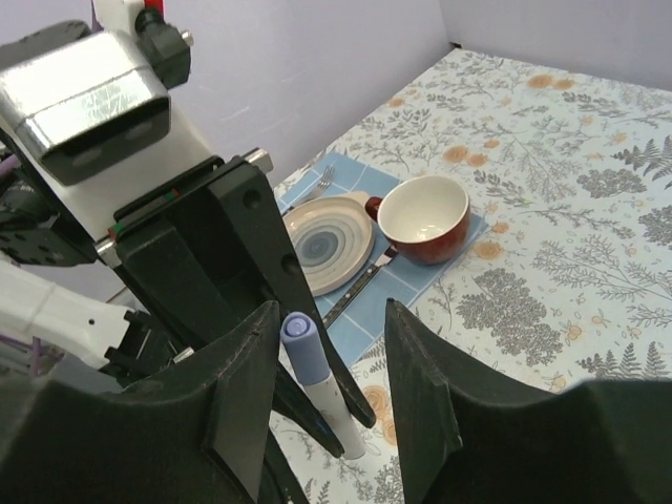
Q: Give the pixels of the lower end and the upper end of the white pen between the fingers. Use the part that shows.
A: (358, 457) and (287, 315)
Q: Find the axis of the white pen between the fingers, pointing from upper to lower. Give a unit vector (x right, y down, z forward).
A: x=0.26, y=0.76, z=0.60
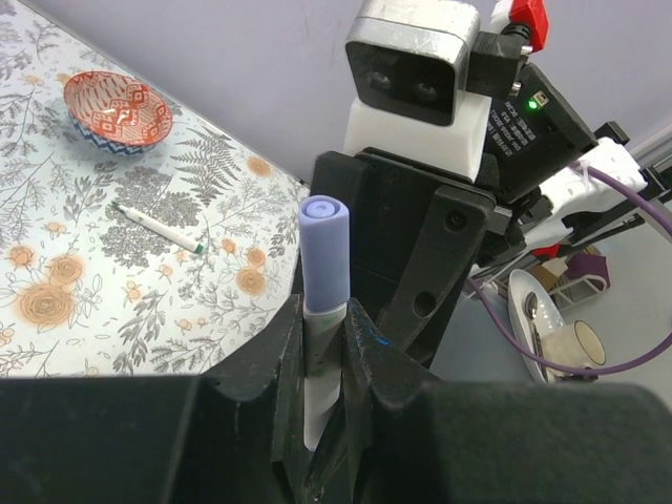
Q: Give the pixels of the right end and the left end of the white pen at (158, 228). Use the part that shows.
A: (202, 251) and (112, 202)
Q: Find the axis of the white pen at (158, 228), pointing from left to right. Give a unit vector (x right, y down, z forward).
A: x=0.81, y=0.49, z=0.33
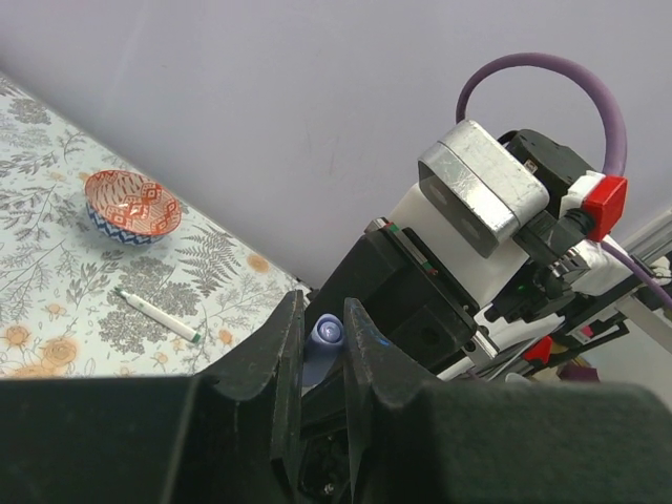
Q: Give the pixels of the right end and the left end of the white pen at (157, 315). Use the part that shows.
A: (199, 340) and (114, 289)
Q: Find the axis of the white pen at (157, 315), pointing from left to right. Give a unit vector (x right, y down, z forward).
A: x=0.79, y=0.56, z=0.25
